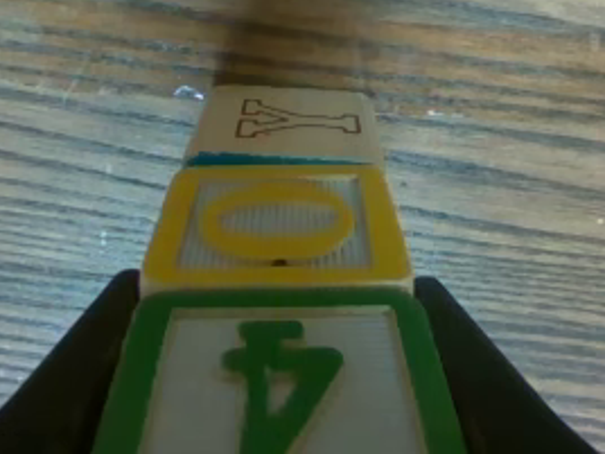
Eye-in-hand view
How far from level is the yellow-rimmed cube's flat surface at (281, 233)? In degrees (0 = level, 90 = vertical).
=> 88°
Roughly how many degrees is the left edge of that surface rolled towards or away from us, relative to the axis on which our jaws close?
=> 3° towards us
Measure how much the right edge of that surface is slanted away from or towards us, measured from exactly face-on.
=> 5° away from us
